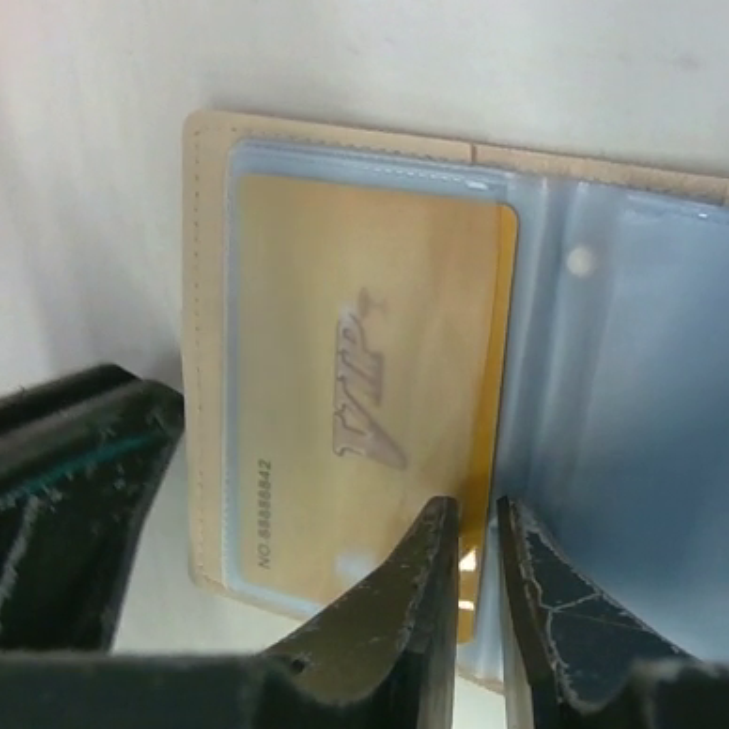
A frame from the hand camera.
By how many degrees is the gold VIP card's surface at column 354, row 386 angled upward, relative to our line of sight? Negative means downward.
-14
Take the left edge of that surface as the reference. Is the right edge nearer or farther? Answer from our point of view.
nearer
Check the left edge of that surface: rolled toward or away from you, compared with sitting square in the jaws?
away from me
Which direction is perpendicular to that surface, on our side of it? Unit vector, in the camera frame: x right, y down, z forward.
x=-0.52, y=0.18, z=-0.83
